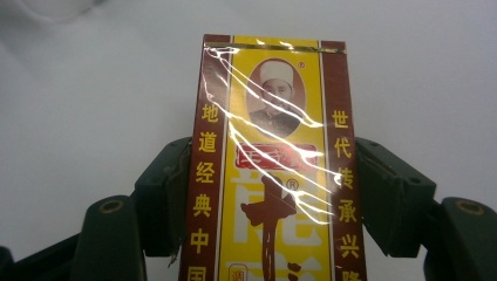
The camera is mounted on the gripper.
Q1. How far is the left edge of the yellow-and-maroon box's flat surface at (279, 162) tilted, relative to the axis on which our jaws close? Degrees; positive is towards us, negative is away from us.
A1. 0

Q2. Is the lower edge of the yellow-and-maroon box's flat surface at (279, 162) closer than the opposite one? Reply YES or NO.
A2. YES

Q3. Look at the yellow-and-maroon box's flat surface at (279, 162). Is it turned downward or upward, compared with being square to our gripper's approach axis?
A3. Up.

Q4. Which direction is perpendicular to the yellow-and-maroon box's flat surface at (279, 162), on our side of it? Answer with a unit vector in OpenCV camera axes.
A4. x=0.02, y=-0.32, z=-0.95

